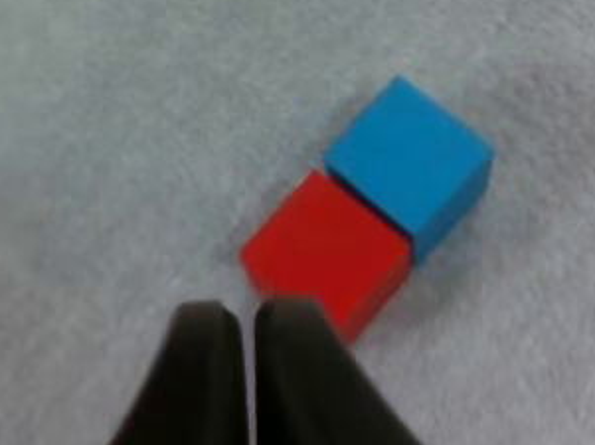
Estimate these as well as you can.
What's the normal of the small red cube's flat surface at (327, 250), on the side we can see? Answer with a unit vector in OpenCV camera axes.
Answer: x=-0.09, y=-0.27, z=-0.96
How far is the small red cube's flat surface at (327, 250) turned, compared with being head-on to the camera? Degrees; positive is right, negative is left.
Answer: -4
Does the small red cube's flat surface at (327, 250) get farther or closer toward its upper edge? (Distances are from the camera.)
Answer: farther
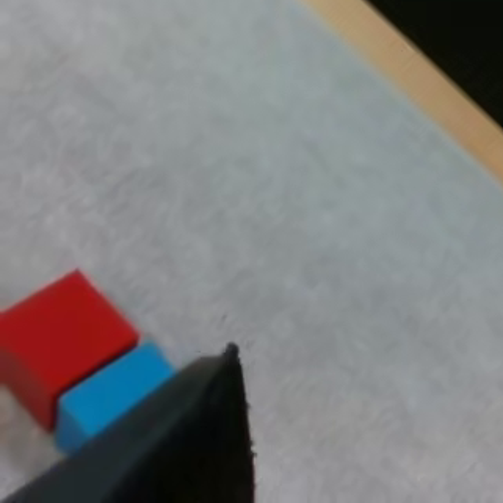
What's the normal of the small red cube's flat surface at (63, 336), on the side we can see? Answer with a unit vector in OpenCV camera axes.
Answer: x=0.16, y=-0.52, z=-0.84
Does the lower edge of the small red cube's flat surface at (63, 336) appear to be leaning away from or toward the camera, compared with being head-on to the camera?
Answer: toward
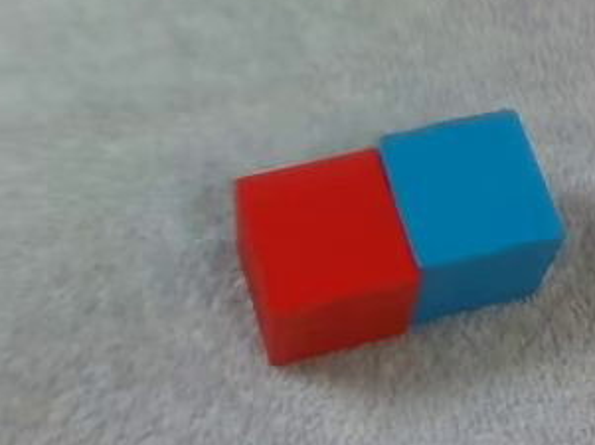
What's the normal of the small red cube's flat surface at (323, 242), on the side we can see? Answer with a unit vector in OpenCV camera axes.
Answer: x=-0.01, y=-0.46, z=-0.89
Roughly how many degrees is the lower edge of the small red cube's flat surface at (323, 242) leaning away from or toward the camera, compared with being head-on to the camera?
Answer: toward by 27 deg
